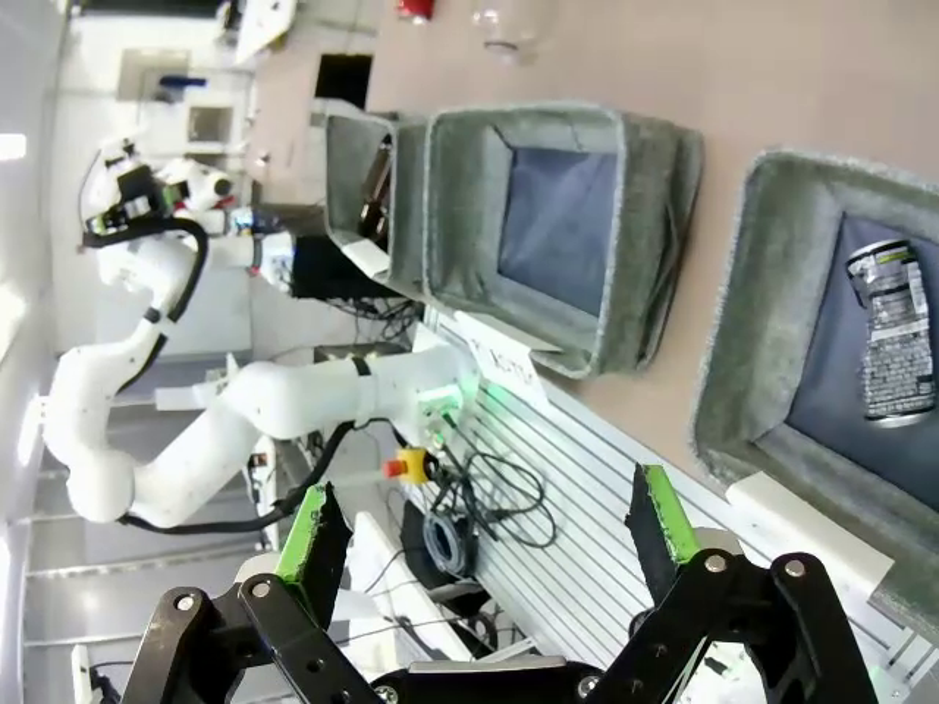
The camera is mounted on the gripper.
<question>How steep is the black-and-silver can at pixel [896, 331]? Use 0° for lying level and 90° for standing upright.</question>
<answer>4 deg.</answer>
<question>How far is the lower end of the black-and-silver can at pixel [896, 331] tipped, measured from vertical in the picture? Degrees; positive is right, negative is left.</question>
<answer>6</answer>
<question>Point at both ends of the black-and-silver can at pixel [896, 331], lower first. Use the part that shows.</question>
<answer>[902, 423] and [882, 241]</answer>
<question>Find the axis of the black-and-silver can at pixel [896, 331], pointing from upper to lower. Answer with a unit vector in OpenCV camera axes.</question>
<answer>(0.13, 0.99, -0.02)</answer>
